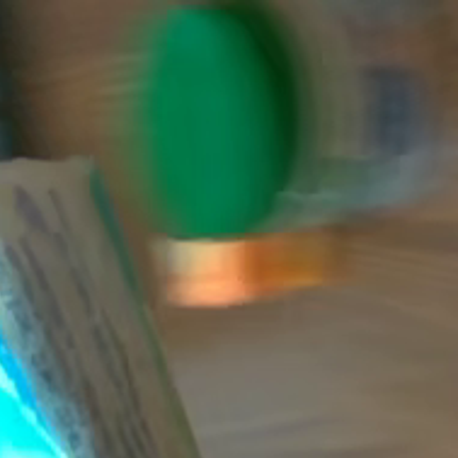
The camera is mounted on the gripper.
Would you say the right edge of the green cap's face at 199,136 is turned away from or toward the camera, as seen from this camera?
toward
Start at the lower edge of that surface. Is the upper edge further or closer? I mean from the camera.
closer
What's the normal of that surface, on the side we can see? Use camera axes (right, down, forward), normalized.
x=-0.79, y=0.14, z=-0.59
